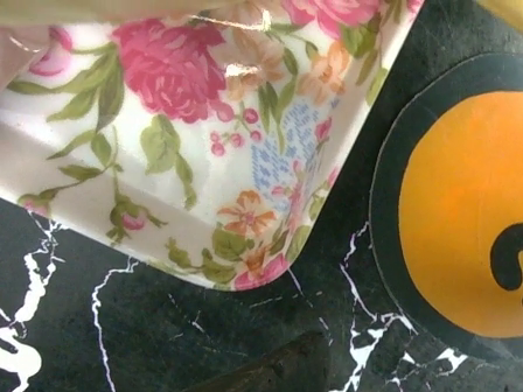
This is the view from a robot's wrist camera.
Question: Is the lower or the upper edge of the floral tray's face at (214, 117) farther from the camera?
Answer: lower

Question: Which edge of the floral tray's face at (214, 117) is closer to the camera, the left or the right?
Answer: right

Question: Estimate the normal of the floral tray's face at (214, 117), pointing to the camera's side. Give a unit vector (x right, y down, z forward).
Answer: [-0.36, 0.29, -0.89]

